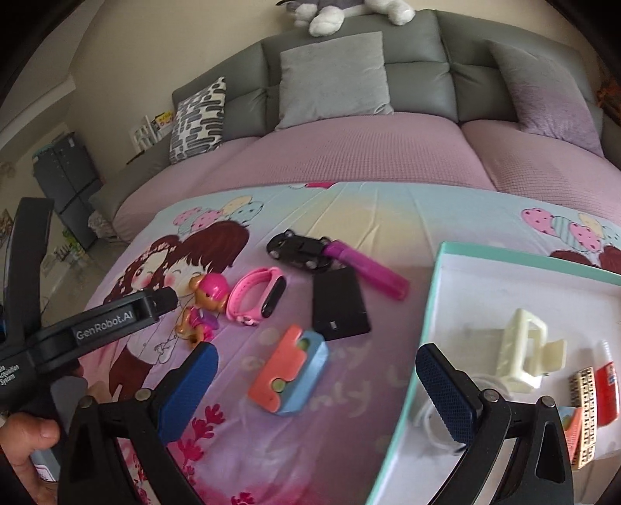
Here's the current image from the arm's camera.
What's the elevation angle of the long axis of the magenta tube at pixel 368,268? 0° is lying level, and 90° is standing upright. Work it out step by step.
Ends: right 407,296; left 328,242
Axis, left to right (right, down, forward): x=0.76, y=0.53, z=-0.37
Up: x=-0.25, y=-0.70, z=-0.67
Result: 18°.
